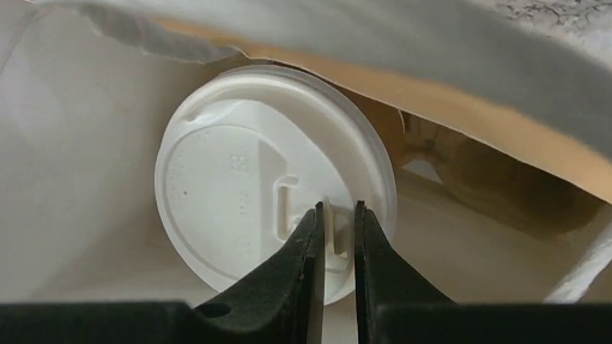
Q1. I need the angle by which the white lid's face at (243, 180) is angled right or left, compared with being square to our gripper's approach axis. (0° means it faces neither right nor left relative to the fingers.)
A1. 22 deg left

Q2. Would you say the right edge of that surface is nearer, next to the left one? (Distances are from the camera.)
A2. yes

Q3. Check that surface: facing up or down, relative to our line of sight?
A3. down

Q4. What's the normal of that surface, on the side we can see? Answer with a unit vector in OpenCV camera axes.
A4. (-0.42, 0.32, -0.85)

